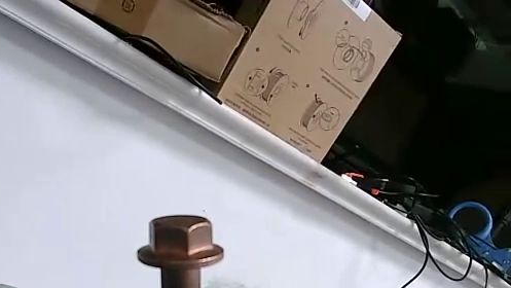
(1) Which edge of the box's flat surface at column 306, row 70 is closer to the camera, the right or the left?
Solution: Left.
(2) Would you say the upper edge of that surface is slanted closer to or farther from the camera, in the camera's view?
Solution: Closer.
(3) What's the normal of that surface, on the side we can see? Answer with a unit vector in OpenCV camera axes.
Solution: [0.49, 0.27, -0.83]
